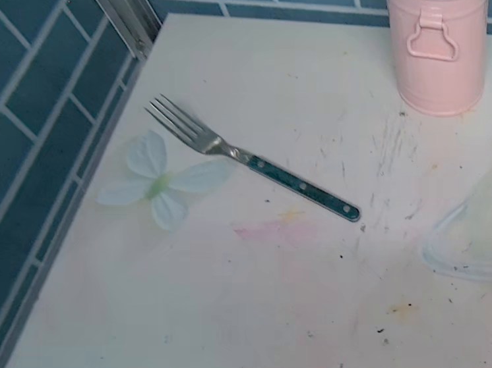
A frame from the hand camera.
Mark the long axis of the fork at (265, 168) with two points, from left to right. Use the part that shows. (145, 109) and (360, 216)
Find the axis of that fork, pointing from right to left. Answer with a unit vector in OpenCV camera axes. [-0.68, -0.34, 0.66]
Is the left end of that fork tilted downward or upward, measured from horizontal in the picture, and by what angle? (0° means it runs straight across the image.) up by 26 degrees
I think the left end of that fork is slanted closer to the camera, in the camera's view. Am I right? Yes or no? no
